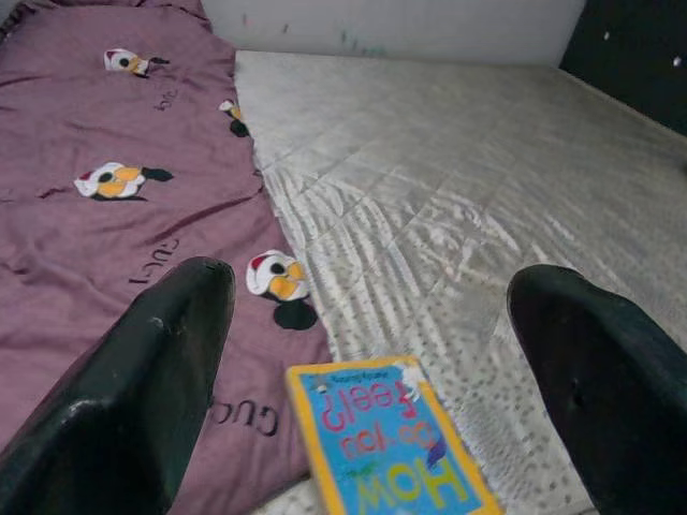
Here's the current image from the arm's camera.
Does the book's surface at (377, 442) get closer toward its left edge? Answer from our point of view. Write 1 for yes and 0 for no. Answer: 1
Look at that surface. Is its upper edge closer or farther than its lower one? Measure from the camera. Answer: farther
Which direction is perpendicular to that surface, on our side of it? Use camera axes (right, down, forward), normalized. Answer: x=0.34, y=-0.76, z=-0.55
